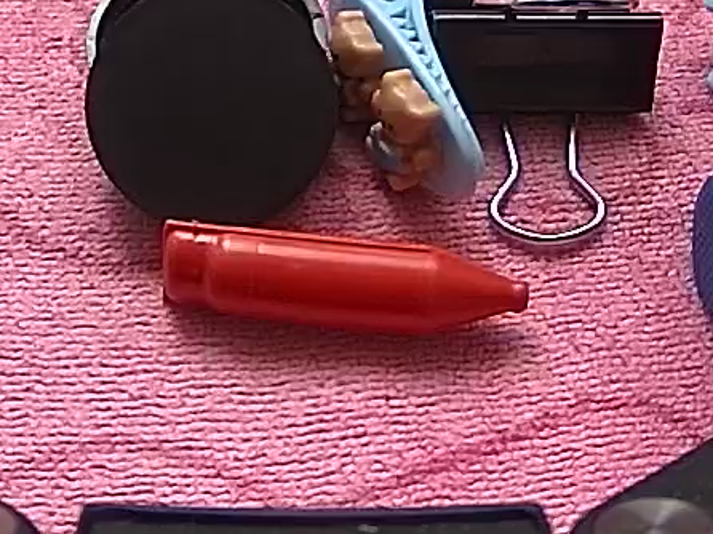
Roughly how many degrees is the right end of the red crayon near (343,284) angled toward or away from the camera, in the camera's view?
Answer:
2 degrees toward the camera
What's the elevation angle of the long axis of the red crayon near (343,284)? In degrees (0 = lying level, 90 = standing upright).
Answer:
0 degrees
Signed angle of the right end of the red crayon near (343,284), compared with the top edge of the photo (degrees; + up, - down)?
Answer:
-5
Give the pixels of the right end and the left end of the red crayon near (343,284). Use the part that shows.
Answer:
(527,297) and (159,264)
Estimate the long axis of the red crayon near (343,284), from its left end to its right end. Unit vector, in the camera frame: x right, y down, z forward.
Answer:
(1.00, 0.09, -0.02)
